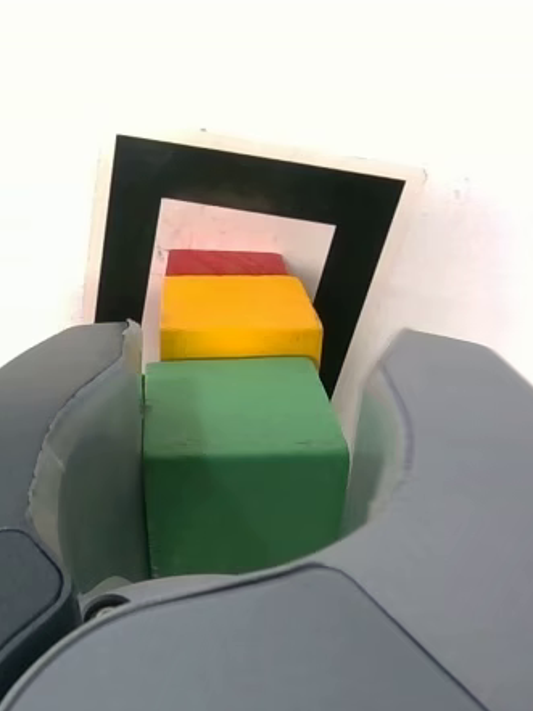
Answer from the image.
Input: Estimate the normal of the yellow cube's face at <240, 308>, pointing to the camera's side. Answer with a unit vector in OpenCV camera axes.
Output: x=0.08, y=-0.90, z=-0.43
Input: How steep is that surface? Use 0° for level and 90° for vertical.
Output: 89 degrees
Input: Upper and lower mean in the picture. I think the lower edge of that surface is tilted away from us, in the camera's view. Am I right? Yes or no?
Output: no
